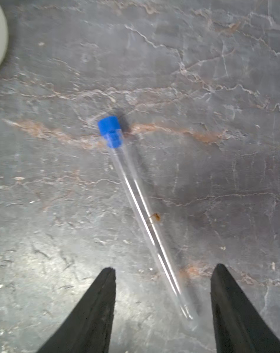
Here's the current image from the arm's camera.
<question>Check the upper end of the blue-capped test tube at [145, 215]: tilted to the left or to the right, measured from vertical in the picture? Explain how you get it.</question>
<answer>Ends: upper [106, 117]; lower [192, 331]
Result: left</answer>
